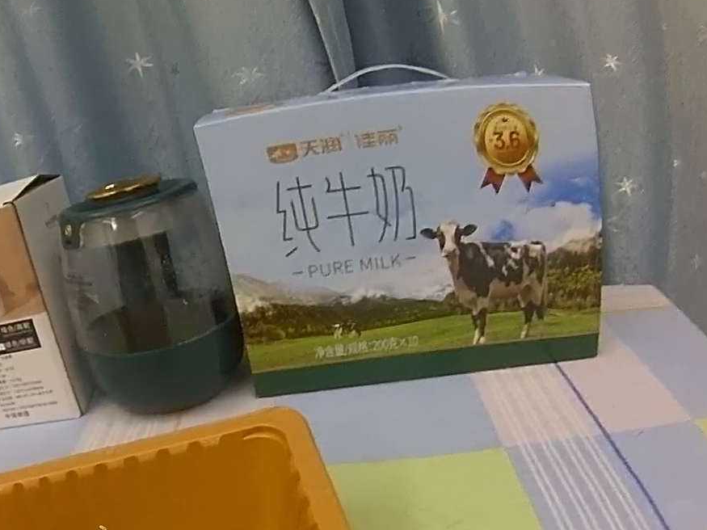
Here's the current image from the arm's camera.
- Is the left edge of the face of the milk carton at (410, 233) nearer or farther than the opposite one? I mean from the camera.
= Nearer.
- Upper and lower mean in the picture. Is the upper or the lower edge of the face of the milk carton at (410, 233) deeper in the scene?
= Lower.
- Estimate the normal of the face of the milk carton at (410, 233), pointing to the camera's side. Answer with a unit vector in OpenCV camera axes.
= x=0.10, y=0.28, z=-0.95
